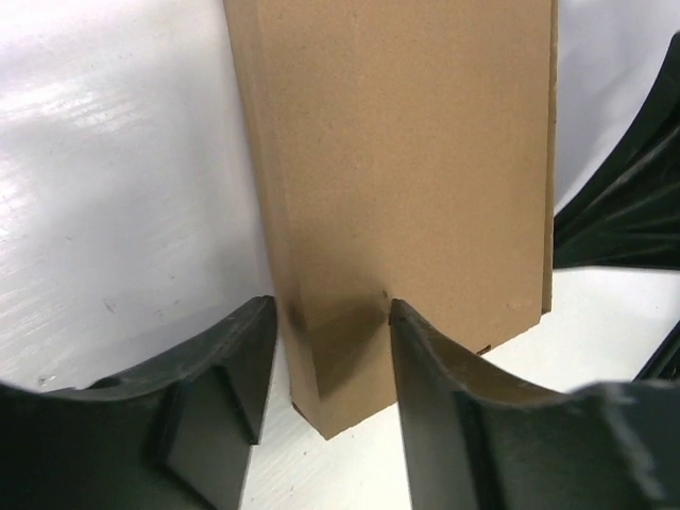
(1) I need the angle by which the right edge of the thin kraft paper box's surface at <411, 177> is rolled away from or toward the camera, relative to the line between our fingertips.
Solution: 31 deg away from the camera
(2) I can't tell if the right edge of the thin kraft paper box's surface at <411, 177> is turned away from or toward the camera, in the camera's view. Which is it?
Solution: away from the camera
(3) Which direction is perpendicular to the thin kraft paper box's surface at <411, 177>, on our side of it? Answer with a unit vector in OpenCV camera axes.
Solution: (0.50, 0.19, -0.84)
